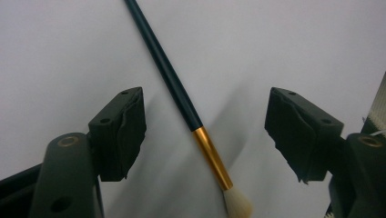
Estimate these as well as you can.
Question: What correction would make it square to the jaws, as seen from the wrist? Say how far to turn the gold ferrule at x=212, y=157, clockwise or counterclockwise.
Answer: Turn it clockwise by 30°.

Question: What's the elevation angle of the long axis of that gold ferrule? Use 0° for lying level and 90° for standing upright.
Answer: 2°.

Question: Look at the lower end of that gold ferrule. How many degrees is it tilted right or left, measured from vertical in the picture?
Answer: Right by 28°.

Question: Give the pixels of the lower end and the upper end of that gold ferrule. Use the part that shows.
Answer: x=229, y=188 and x=197, y=129

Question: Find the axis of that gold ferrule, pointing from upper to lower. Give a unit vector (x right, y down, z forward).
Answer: x=0.47, y=0.88, z=-0.04

